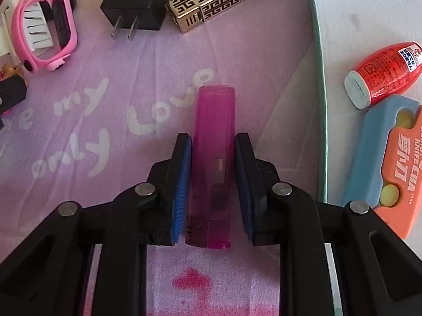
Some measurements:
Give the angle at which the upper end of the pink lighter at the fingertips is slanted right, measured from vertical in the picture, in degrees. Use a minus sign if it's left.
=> 6
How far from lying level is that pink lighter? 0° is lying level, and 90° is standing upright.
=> 4°.
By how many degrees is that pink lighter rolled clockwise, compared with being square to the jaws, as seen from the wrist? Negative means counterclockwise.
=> 7
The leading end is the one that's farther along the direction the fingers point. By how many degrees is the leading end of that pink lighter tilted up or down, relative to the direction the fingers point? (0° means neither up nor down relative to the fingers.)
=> 51° up.
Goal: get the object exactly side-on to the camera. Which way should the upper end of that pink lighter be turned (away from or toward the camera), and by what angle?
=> Turn it 3° toward the camera.
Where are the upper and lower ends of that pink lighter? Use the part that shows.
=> x=219, y=85 and x=203, y=248
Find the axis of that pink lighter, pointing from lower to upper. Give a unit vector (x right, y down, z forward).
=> x=0.10, y=-0.99, z=0.09
